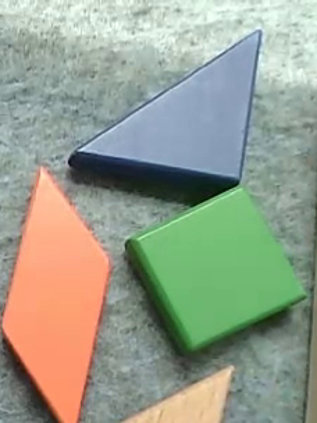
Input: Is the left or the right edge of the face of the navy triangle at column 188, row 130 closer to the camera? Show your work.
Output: Normal (right, down, forward): x=0.24, y=-0.33, z=-0.91
Result: left
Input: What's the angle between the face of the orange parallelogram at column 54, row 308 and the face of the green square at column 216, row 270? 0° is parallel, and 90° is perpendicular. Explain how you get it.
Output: Normal (right, down, forward): x=0.22, y=-0.33, z=-0.92
Other normal: x=0.24, y=-0.33, z=-0.91
Result: 1 deg
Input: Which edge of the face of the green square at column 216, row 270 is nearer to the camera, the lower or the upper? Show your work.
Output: Normal (right, down, forward): x=0.24, y=-0.33, z=-0.91
Result: lower
